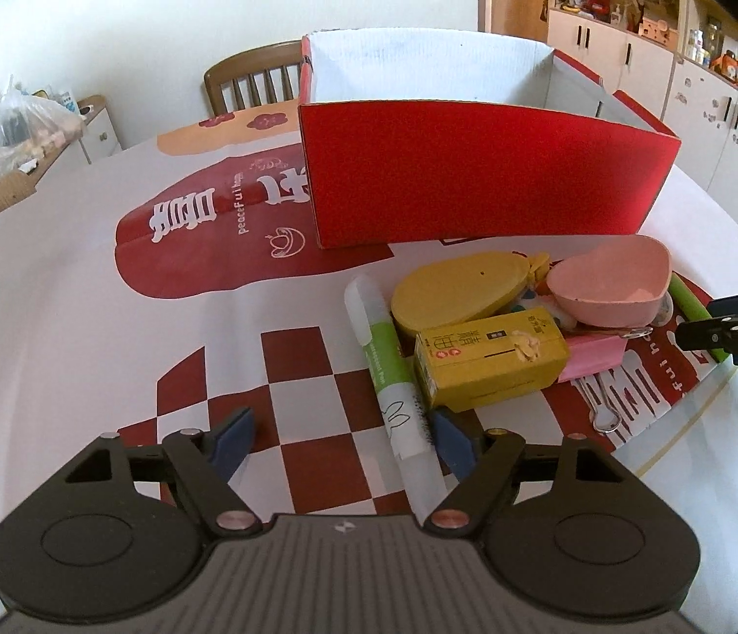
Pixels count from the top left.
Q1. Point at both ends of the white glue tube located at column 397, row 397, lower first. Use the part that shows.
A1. column 433, row 519 and column 358, row 275

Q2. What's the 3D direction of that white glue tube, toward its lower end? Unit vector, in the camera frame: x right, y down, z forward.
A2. (0.24, 0.78, -0.58)

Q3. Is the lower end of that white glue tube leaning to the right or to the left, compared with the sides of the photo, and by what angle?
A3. right by 17 deg

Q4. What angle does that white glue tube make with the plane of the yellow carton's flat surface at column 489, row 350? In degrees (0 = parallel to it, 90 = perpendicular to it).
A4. 0 deg

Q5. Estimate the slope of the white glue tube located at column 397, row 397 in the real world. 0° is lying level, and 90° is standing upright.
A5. 2 deg

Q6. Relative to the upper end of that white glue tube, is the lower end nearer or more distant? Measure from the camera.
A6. nearer

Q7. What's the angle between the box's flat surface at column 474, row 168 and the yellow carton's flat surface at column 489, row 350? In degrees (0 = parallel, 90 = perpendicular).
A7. 85 deg

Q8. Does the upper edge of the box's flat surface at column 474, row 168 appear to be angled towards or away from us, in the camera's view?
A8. towards

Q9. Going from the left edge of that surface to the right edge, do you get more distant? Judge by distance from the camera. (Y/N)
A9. Y

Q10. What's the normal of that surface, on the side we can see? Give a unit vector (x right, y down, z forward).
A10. (0.11, 0.85, -0.51)

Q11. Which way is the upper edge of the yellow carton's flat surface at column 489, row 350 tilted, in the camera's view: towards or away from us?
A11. away

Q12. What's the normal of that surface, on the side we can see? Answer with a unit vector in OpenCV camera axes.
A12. (-0.03, -0.59, -0.81)

